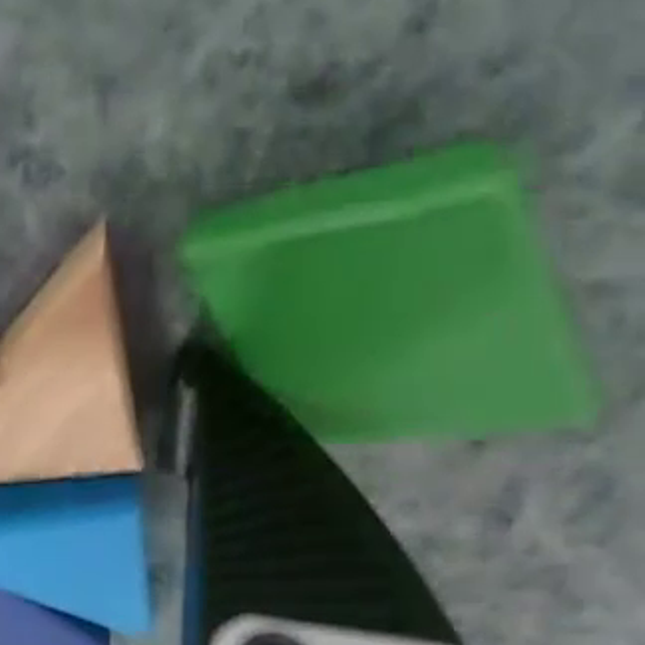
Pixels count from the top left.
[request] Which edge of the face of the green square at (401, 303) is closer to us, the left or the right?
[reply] the left edge
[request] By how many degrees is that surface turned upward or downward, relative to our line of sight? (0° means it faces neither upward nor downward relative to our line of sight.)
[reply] 40° downward
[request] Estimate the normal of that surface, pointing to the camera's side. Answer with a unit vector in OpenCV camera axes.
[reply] [0.14, 0.65, -0.75]
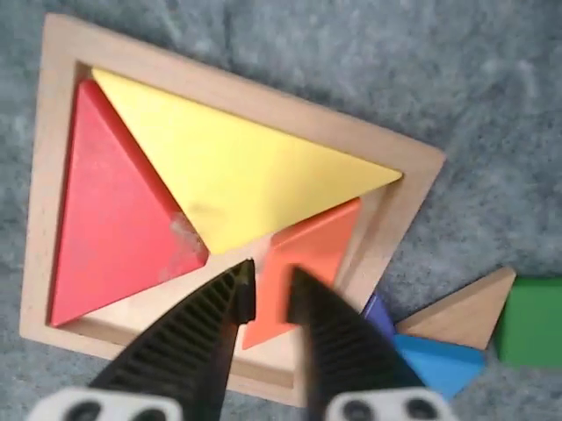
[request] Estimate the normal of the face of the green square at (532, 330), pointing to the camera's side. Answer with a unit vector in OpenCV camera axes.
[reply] [-0.06, 0.36, -0.93]
